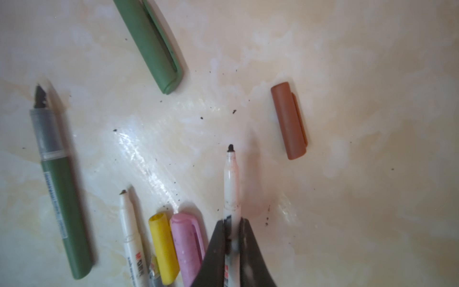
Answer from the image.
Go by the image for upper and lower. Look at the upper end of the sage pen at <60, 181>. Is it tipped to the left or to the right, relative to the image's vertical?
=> to the left
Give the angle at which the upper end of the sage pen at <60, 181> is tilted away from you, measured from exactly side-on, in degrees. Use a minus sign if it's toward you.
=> -9
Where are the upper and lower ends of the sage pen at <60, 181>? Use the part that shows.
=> <38, 85> and <83, 277>
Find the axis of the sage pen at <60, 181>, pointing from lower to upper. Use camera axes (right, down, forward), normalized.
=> x=-0.15, y=-0.98, z=-0.13
